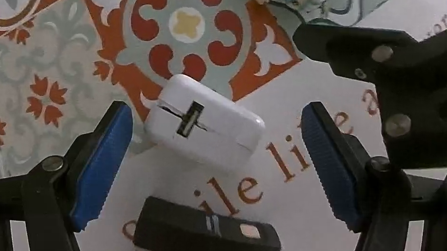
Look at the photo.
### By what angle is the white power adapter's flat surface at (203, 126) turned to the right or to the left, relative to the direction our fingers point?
9° to the right

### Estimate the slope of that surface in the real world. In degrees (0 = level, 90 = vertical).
3°

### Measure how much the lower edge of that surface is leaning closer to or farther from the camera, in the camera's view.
3° farther from the camera

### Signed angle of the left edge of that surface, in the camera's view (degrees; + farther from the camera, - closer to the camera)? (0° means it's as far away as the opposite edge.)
-6

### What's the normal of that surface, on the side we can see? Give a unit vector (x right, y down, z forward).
(0.17, 0.05, -0.98)

